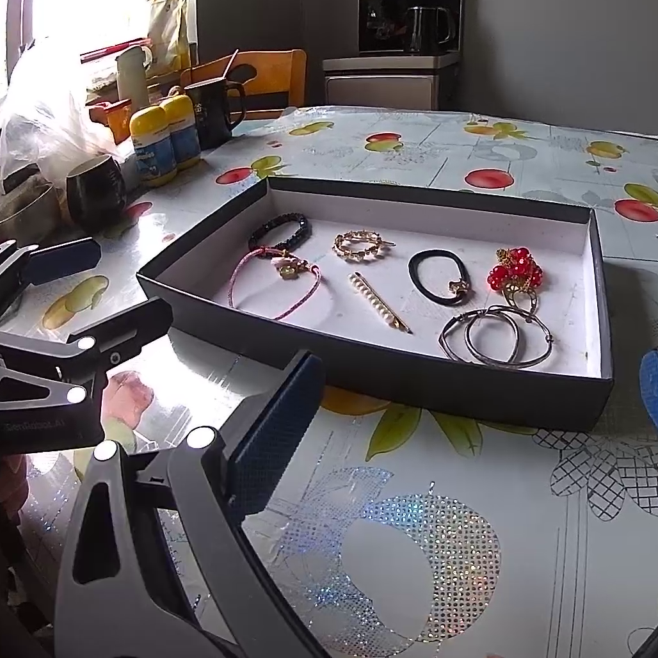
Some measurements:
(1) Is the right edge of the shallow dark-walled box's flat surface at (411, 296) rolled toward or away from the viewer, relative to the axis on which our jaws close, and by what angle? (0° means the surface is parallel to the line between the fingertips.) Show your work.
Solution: Normal (right, down, forward): x=-0.19, y=-0.71, z=-0.67
Line between the fingertips: x=0.93, y=0.04, z=-0.37
Result: away from the viewer by 2 deg
